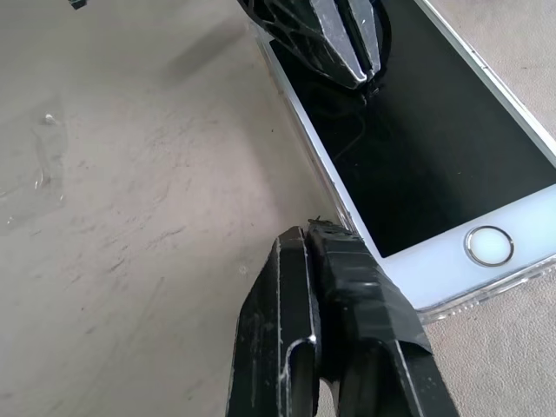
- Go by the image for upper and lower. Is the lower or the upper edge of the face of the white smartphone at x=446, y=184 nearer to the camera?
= Lower
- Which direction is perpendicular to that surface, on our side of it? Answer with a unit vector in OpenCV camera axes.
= (-0.19, -0.38, -0.91)
